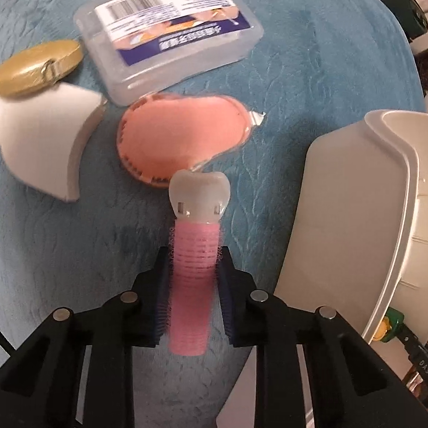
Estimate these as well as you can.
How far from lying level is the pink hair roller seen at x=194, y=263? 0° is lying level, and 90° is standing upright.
0°
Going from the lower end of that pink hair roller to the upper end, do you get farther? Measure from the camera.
Nope
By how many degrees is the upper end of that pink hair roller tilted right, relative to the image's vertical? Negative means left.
5
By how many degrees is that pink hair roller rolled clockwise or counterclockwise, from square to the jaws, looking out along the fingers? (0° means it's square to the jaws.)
4° clockwise
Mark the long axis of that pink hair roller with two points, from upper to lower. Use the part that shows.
x=201, y=170 and x=186, y=356
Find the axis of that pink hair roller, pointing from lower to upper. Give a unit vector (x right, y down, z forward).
x=0.08, y=-0.99, z=-0.14
